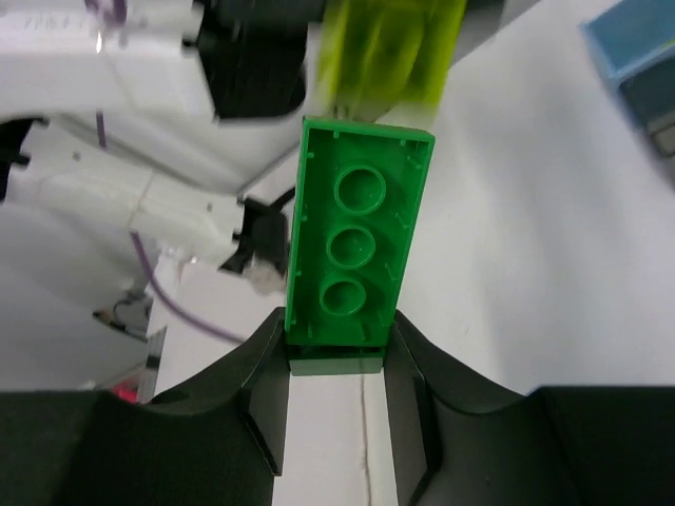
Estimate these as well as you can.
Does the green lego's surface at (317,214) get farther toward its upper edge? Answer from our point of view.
Nope.
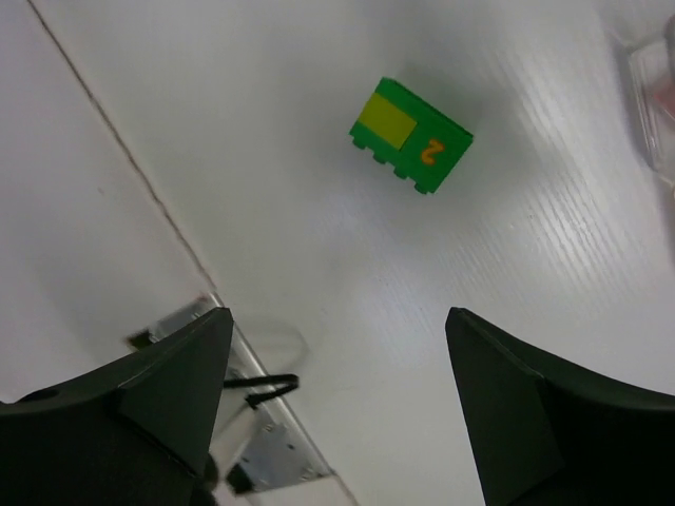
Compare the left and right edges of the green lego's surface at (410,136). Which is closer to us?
The right edge.
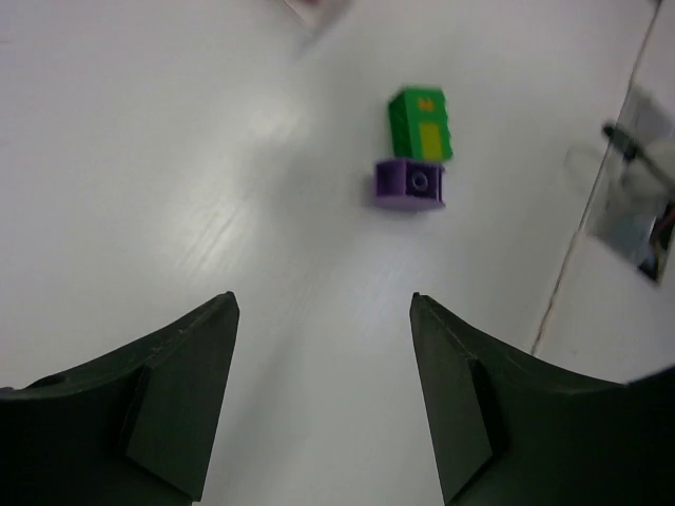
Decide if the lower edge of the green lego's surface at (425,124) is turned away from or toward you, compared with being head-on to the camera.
Toward me.
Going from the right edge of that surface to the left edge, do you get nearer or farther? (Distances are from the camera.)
Nearer.
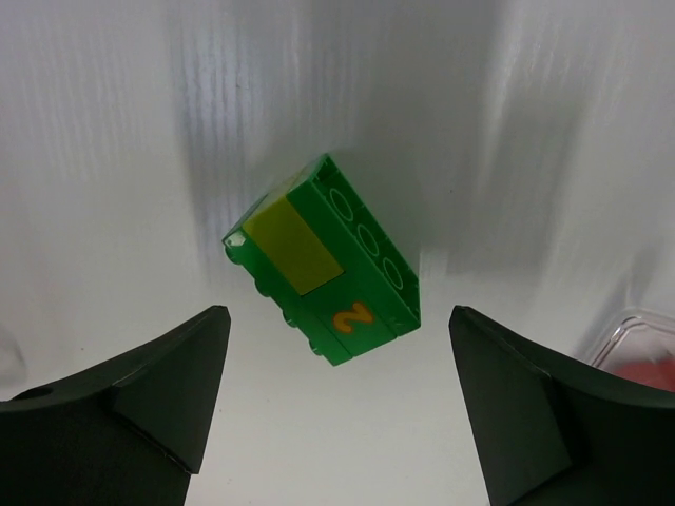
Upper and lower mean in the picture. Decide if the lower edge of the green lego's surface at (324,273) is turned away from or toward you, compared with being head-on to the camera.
Away from me.
